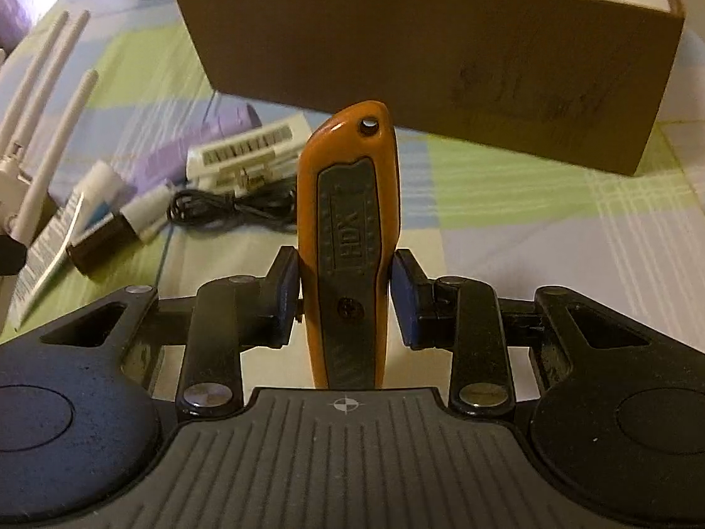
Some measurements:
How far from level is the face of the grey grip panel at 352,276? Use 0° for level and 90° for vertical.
52 deg.

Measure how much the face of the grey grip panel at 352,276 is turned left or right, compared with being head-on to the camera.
2 deg left.

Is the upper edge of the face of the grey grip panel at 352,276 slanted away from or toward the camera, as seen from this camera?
Toward.

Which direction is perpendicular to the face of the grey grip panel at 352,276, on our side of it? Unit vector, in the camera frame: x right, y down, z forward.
x=-0.03, y=0.35, z=-0.93

